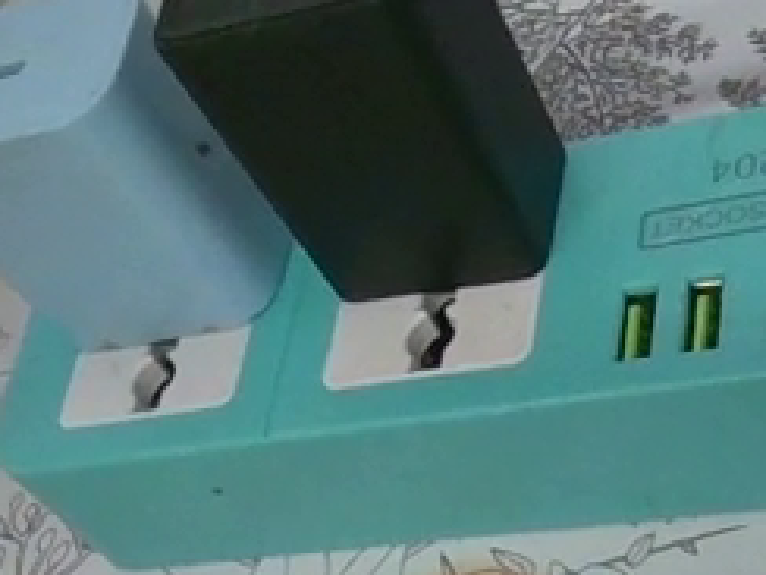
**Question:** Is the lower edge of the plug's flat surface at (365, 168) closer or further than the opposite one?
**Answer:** further

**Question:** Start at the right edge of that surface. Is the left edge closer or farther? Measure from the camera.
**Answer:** farther

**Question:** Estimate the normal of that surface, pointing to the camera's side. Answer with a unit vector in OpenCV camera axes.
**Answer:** [-0.18, 0.76, -0.62]

